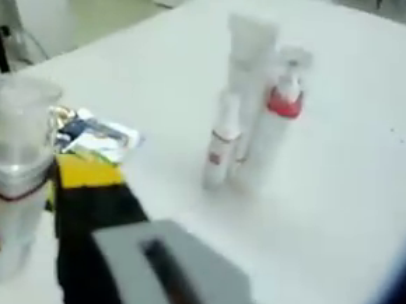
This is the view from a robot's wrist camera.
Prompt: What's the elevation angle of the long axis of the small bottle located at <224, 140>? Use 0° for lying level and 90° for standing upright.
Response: 85 degrees.

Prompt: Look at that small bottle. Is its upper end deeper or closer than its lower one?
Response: Closer.

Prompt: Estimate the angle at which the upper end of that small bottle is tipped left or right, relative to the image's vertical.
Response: Right by 14 degrees.

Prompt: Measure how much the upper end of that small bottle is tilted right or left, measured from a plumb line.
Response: Left by 1 degree.

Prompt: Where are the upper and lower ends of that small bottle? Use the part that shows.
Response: <234, 92> and <210, 188>

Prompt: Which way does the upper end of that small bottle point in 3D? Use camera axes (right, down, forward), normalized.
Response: (0.14, -0.78, -0.61)

